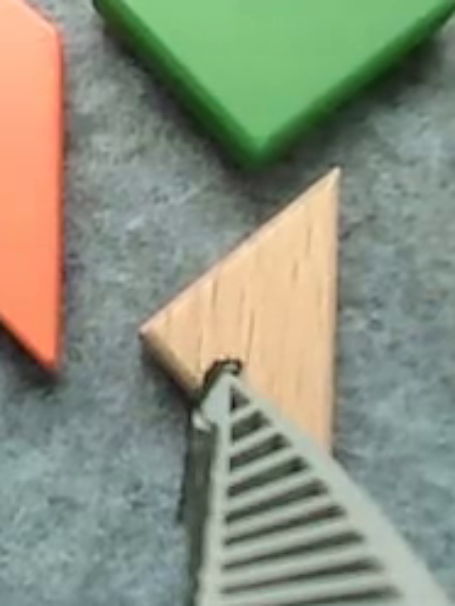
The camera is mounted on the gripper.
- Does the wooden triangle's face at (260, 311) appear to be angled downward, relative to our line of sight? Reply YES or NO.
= NO
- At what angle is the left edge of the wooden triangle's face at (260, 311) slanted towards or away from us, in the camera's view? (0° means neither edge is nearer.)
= Towards by 8 degrees.
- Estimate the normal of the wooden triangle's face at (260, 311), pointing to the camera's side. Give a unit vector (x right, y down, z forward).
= x=0.10, y=-0.19, z=-0.98
